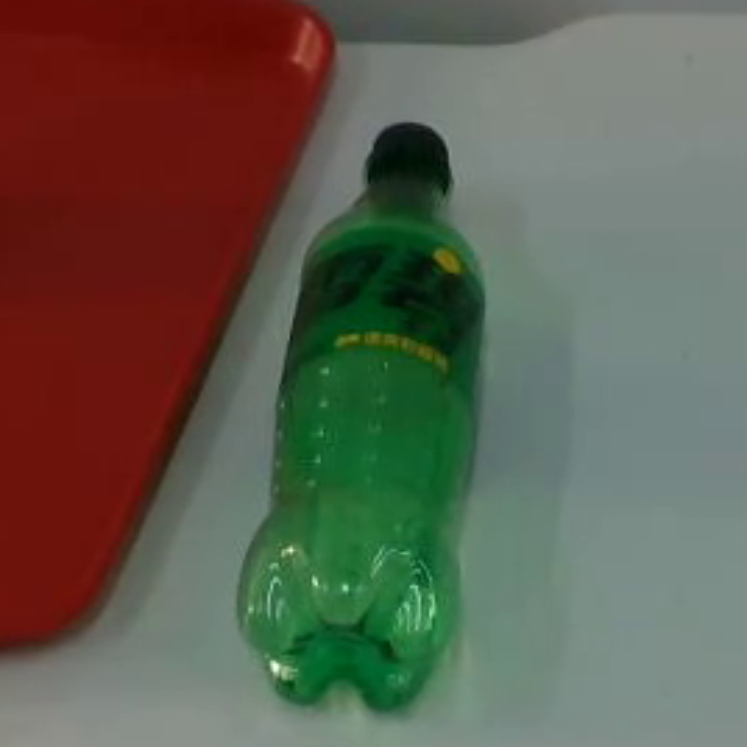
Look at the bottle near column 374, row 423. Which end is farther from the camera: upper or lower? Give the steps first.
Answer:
Ends: lower column 341, row 708; upper column 409, row 124
Axis, upper to lower (right, down, forward): [-0.10, 0.74, -0.66]
Result: Upper.
